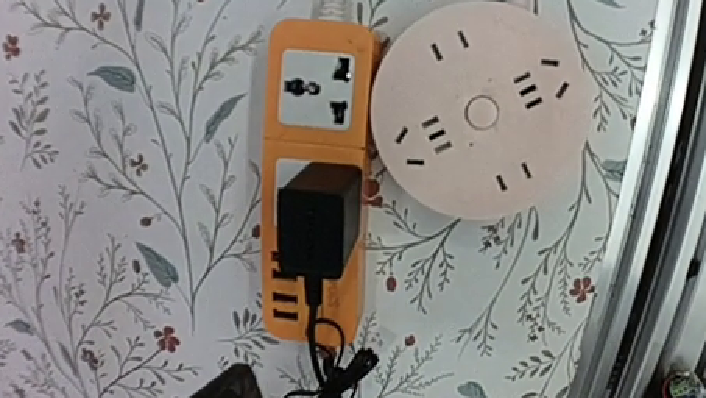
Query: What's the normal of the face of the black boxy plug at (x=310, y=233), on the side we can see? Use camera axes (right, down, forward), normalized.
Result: x=-0.14, y=0.26, z=-0.96
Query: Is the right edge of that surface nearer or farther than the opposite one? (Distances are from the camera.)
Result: Nearer
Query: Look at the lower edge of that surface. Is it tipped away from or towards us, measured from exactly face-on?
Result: Away
